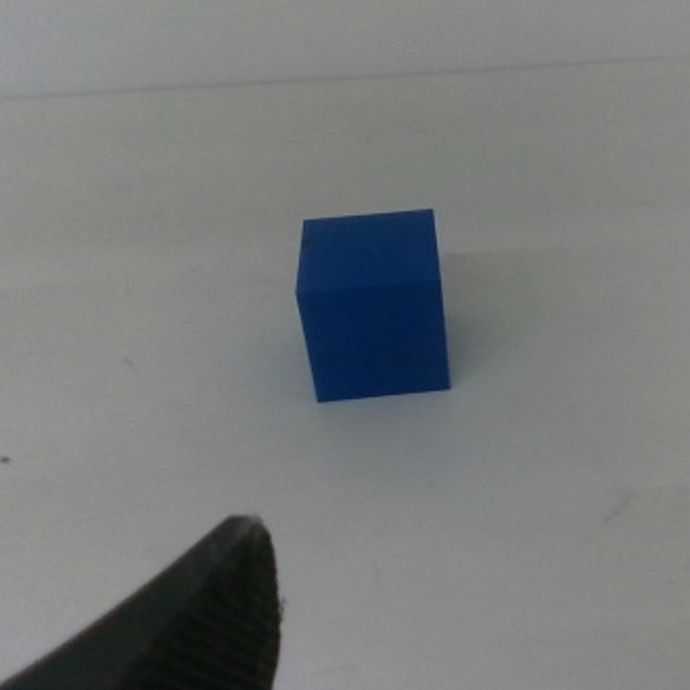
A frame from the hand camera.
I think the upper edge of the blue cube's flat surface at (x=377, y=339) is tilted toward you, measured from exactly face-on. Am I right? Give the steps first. Normal (right, down, forward): [0.00, 0.62, -0.78]
Result: yes
